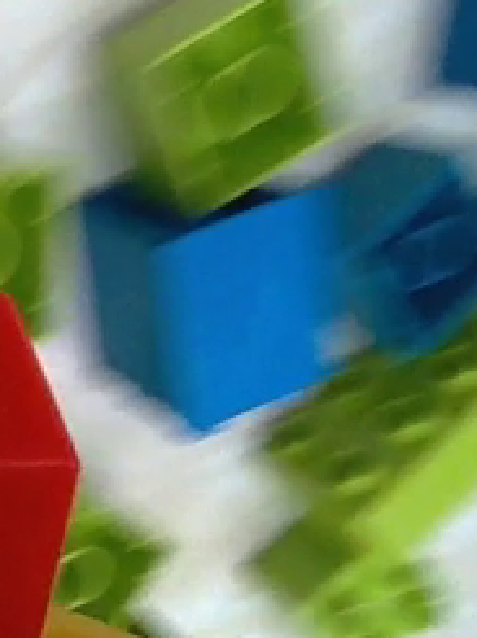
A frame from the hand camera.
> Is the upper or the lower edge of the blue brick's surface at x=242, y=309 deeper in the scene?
lower
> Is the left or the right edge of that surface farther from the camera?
right
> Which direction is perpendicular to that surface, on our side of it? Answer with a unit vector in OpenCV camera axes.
(0.61, 0.33, -0.73)
